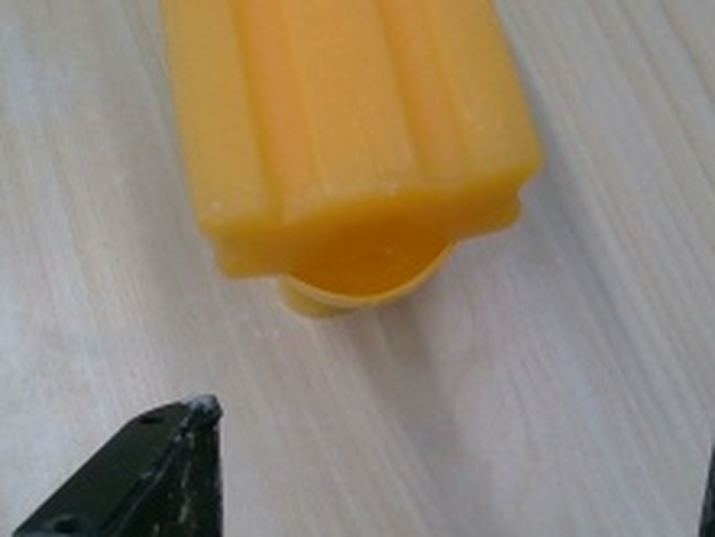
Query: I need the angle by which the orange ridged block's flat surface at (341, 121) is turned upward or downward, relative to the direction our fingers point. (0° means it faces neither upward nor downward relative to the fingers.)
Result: Upward by 32 degrees
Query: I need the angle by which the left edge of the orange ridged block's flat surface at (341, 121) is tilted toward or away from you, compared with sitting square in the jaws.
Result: Toward me by 1 degree
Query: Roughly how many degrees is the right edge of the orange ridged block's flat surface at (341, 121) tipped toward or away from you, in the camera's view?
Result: Toward me by 3 degrees
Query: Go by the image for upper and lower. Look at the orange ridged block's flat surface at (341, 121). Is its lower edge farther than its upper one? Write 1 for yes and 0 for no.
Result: 0
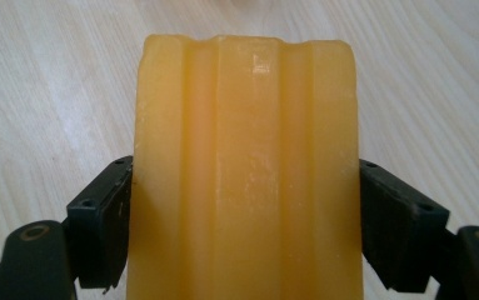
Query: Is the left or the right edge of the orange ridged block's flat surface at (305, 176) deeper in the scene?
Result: The right edge
